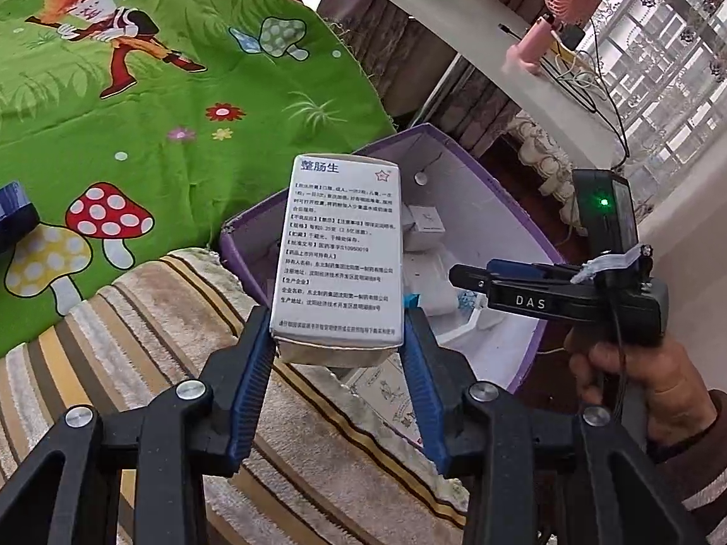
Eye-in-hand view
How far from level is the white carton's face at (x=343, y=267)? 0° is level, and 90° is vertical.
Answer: 17 degrees.
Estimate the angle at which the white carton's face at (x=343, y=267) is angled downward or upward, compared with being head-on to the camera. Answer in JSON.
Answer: {"direction": "up", "degrees": 21}
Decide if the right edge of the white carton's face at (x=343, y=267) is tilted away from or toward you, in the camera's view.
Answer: Away.
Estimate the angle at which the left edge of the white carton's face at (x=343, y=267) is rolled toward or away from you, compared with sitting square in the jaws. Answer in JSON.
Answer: {"direction": "toward", "degrees": 7}
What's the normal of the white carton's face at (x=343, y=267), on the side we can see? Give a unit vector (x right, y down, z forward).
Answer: [0.20, -0.34, -0.92]
